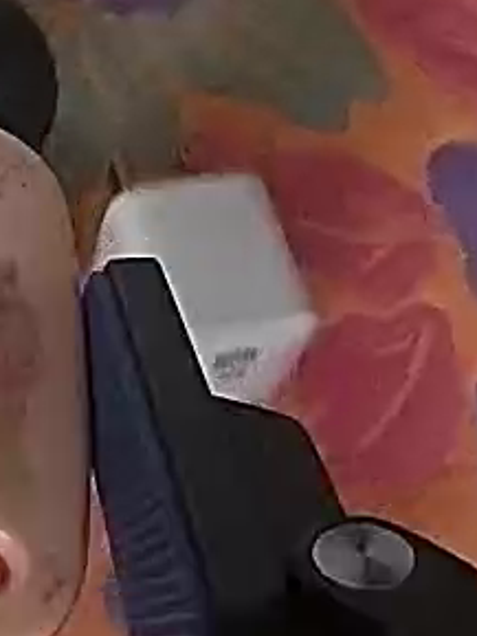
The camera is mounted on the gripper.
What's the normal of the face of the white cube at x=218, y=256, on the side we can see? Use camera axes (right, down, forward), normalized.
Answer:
x=0.28, y=-0.51, z=-0.81
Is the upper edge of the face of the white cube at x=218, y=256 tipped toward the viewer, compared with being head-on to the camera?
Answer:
no
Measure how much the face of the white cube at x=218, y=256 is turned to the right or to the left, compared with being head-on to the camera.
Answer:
to the right by 18 degrees
